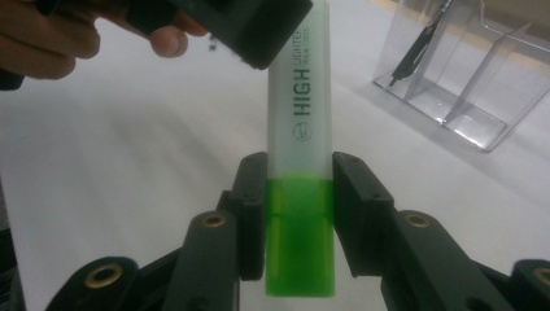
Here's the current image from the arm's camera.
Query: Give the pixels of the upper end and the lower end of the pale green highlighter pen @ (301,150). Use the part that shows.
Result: (303,1) and (299,296)
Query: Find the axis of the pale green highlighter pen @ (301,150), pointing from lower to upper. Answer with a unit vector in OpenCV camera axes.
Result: (0.03, -0.98, 0.21)
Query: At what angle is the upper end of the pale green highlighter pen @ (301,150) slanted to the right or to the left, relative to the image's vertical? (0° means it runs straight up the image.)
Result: right by 1 degree
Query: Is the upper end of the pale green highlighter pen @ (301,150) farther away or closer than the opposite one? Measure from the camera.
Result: farther away
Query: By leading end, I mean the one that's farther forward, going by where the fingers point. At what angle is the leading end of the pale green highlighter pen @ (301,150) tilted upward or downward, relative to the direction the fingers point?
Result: up by 60 degrees
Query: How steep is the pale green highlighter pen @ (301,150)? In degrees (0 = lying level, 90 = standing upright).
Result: 29 degrees
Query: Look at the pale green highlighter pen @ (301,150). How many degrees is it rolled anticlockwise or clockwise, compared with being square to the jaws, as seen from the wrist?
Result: clockwise by 2 degrees
